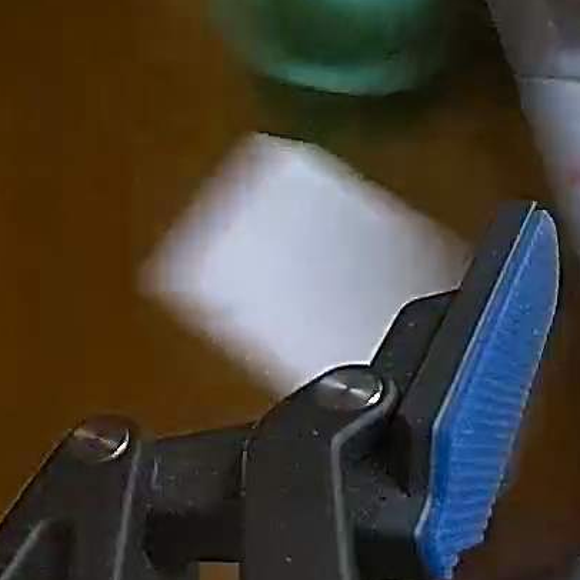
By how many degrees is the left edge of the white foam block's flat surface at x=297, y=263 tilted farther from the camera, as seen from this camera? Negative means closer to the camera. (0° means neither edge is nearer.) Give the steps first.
Normal (right, down, forward): [-0.20, -0.31, -0.93]
Result: 11

